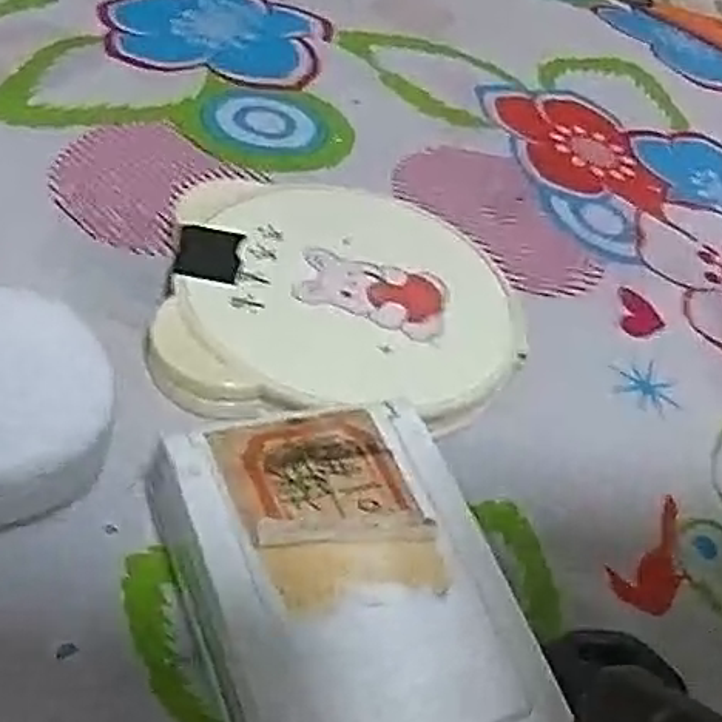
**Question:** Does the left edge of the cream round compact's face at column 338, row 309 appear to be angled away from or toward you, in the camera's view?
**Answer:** Toward.

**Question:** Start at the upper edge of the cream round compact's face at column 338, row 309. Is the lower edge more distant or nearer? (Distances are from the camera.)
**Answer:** Nearer.

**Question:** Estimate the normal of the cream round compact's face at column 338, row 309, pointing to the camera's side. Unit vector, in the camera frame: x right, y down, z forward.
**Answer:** x=0.21, y=-0.70, z=-0.69

